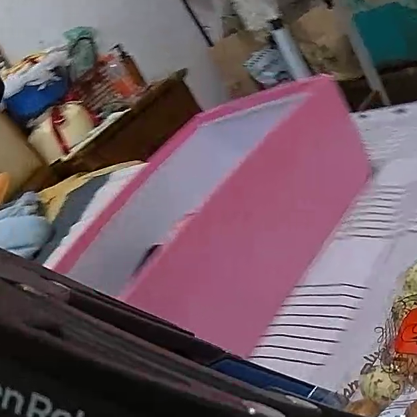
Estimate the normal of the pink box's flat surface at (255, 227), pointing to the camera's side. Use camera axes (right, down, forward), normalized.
x=0.59, y=-0.08, z=-0.80
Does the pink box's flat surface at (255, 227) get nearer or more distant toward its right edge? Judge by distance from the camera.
more distant
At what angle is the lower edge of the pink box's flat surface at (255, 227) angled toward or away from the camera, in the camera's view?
toward by 4 degrees
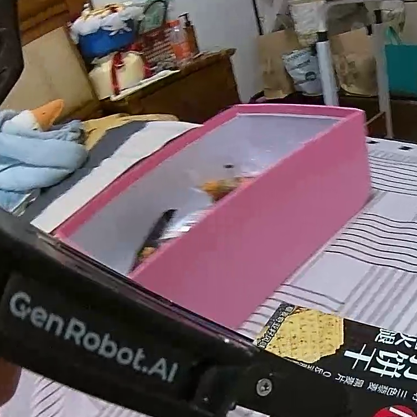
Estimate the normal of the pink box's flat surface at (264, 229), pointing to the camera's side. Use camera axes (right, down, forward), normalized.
x=0.59, y=0.16, z=-0.79
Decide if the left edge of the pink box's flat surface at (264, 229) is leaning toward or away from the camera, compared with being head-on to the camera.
toward
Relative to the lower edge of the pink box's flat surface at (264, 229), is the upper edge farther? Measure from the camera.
nope
